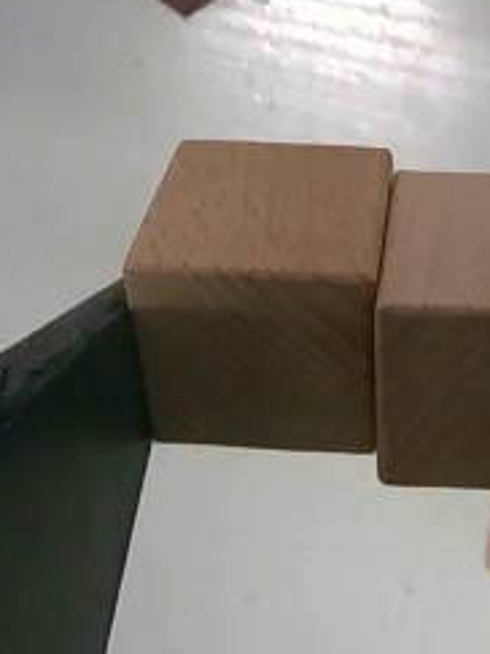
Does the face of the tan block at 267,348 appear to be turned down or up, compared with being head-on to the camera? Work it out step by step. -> Normal (right, down, forward): x=-0.22, y=0.62, z=-0.75
Result: Down
